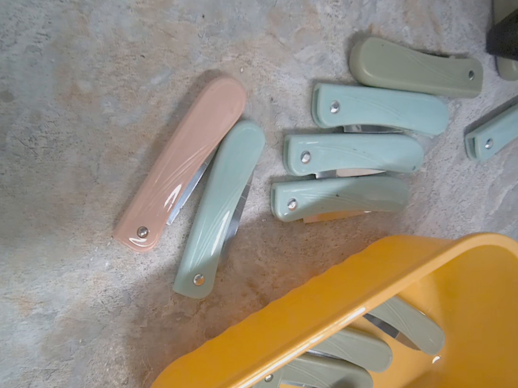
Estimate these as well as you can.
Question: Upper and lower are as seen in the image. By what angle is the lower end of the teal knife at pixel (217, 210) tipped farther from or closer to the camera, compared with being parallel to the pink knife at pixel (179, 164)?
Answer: farther from the camera by 2°

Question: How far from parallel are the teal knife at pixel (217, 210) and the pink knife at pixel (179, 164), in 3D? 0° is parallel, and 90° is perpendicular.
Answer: 13°

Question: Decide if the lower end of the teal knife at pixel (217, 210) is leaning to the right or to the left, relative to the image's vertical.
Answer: to the left

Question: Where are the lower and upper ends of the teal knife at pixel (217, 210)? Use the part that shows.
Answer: (187, 296) and (249, 120)

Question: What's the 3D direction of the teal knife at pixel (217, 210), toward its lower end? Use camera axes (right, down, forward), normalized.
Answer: (-0.36, 0.93, -0.06)

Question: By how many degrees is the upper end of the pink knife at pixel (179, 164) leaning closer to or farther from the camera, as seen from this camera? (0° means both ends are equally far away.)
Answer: farther from the camera by 3°

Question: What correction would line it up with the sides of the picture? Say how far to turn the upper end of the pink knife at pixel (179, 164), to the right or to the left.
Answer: turn it to the left by 31°

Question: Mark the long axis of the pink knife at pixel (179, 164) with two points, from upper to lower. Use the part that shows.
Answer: (233, 76) and (128, 247)

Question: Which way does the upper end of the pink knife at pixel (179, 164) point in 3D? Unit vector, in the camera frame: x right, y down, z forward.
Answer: (0.55, -0.83, 0.11)

